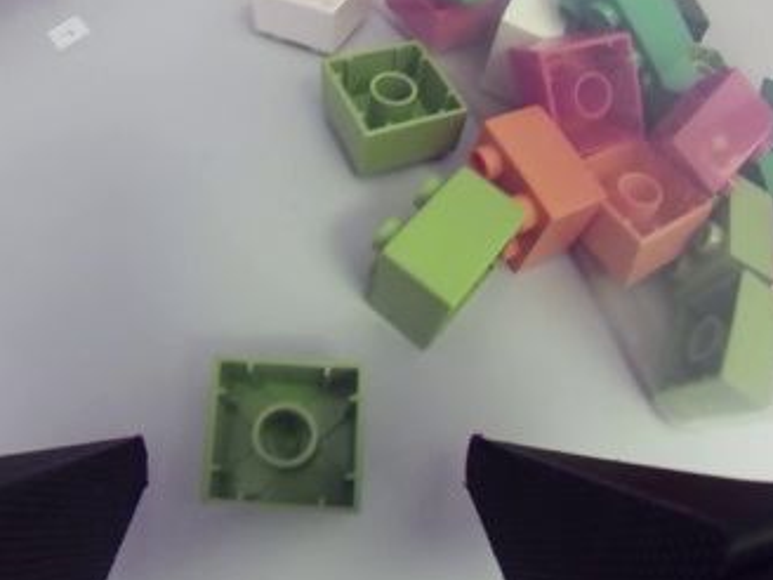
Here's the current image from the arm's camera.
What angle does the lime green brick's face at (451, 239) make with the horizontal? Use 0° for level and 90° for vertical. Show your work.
Normal (right, down, forward): [0.10, -0.38, -0.92]
Up: [0.11, -0.40, -0.91]
Result: 2 deg

